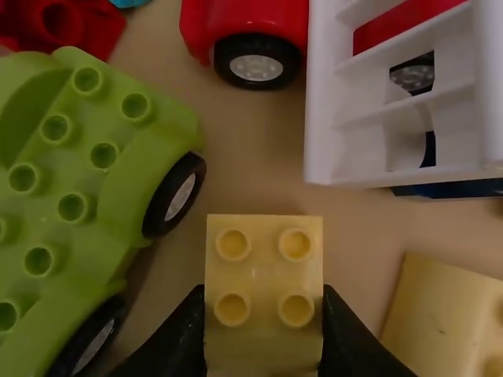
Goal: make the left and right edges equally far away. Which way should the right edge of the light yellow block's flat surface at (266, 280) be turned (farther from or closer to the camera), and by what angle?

0°.

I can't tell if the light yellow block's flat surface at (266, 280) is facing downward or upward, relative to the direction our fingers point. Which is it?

Up.

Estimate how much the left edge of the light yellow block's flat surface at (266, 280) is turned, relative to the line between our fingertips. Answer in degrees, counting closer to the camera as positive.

-2

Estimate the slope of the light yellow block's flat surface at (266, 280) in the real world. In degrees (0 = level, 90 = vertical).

2°.

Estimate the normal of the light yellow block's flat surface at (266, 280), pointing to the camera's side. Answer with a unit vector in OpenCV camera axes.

x=-0.05, y=-0.11, z=-0.99

